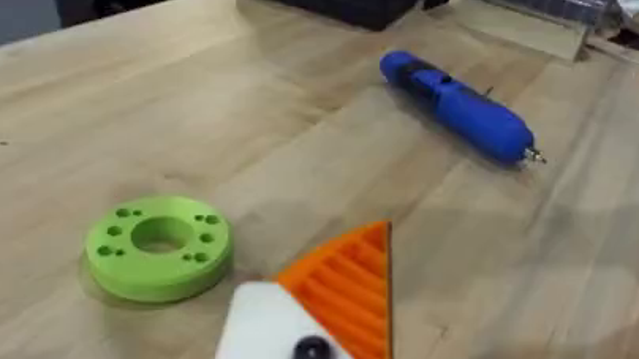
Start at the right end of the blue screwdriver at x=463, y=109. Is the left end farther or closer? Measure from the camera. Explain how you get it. Ends: left x=385, y=54; right x=542, y=165
Axis, right to left (right, down, forward): x=-0.52, y=-0.54, z=0.67
Result: farther
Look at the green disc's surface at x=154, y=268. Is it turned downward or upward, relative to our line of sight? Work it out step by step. Normal (right, down, forward): x=0.08, y=-0.81, z=-0.57
Result: up
